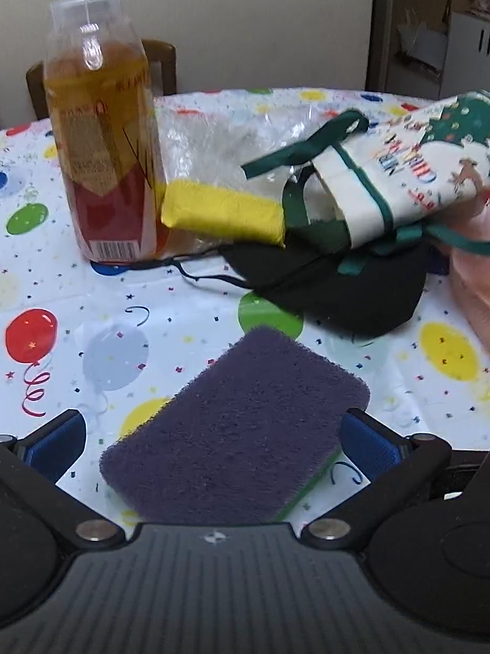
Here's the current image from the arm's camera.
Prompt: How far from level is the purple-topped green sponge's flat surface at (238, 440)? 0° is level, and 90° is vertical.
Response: 1 degree.

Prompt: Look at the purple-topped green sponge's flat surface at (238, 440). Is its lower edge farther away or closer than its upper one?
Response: Closer.

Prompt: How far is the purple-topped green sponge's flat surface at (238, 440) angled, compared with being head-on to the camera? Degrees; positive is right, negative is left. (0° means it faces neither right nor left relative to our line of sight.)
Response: 0

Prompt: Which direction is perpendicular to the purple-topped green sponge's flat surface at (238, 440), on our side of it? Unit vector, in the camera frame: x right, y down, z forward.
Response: (0.01, -0.66, -0.75)

